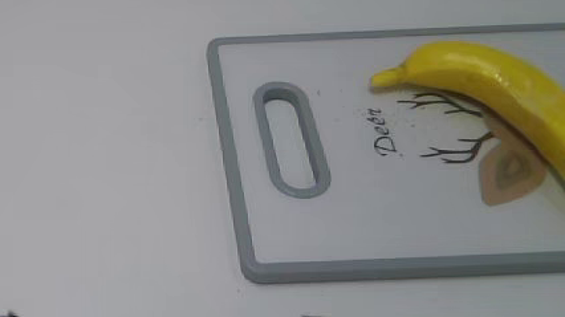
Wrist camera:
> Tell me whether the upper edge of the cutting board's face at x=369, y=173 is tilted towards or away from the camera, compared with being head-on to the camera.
Away.
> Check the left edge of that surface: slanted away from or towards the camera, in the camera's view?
Towards.
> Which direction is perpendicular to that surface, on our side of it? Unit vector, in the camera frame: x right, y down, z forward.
x=0.13, y=-0.67, z=-0.73
